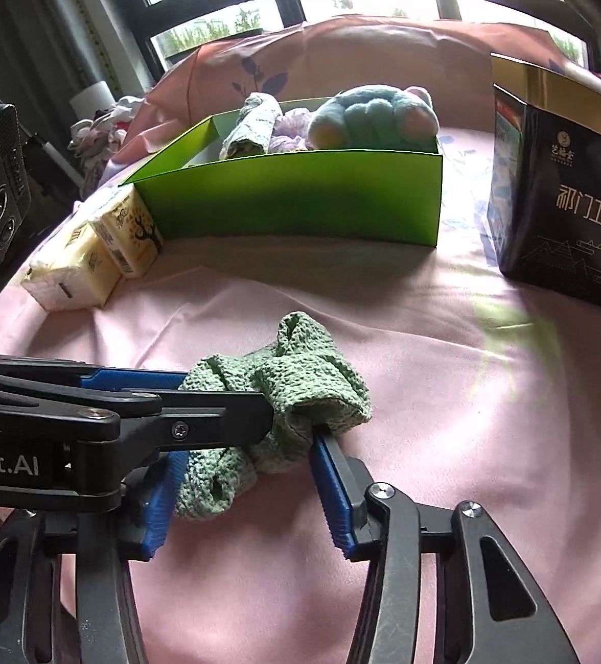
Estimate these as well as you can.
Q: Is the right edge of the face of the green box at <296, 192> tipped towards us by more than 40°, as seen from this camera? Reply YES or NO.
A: NO
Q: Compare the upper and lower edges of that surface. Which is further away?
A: lower
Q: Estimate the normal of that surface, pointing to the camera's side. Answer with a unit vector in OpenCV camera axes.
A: x=-0.28, y=0.79, z=-0.55
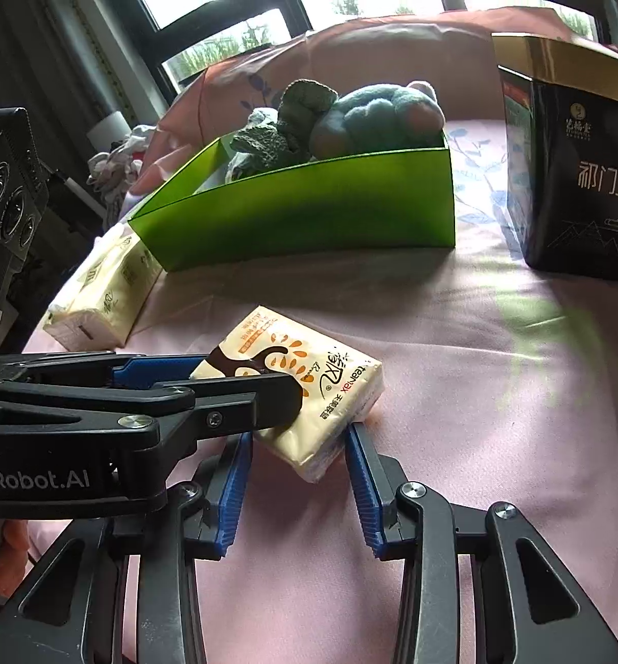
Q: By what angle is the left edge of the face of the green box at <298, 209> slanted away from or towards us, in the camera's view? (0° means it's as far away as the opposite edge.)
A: away by 18°
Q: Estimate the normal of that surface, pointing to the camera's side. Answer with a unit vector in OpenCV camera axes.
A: x=-0.25, y=0.80, z=-0.55
